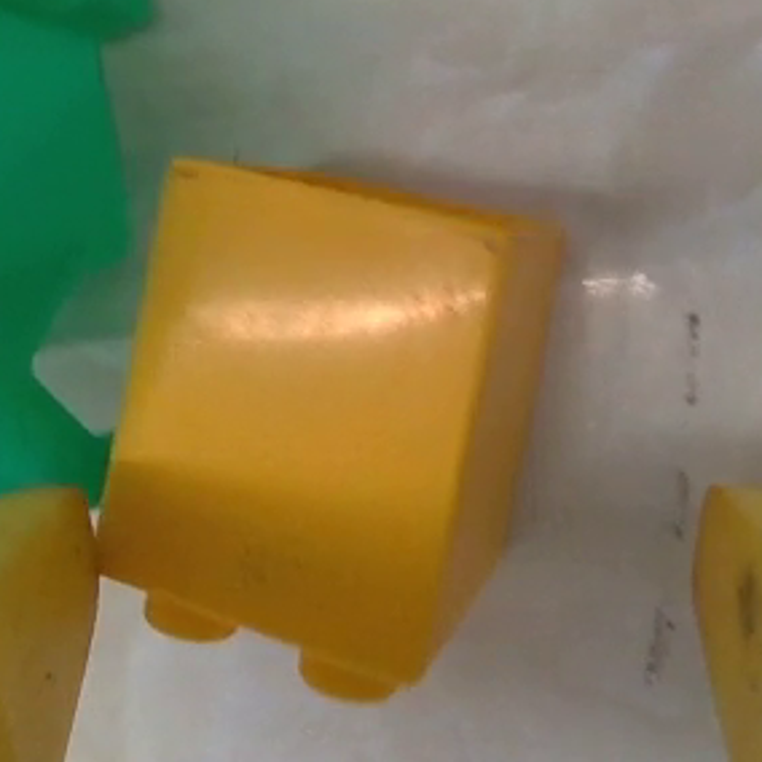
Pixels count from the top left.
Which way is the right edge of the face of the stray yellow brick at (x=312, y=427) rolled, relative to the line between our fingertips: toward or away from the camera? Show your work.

Normal (right, down, forward): x=-0.28, y=0.16, z=-0.95
Line between the fingertips: x=1.00, y=0.00, z=-0.01
Result: Toward.

